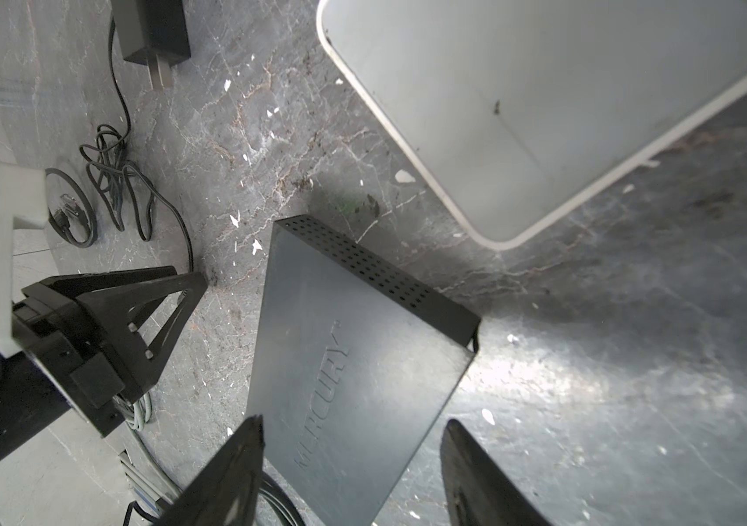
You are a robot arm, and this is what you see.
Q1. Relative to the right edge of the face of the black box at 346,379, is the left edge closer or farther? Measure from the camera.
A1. farther

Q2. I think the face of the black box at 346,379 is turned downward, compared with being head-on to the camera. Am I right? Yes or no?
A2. yes

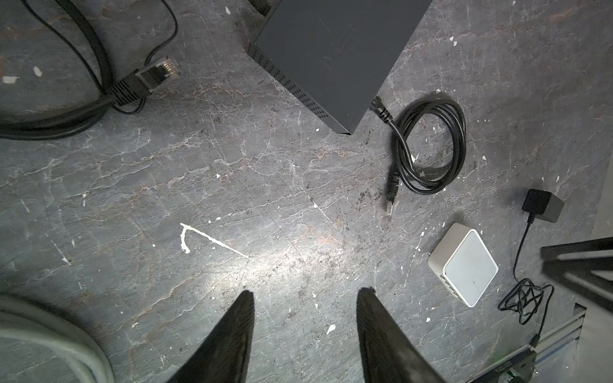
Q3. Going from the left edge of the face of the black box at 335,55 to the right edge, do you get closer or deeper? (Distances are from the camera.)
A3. deeper

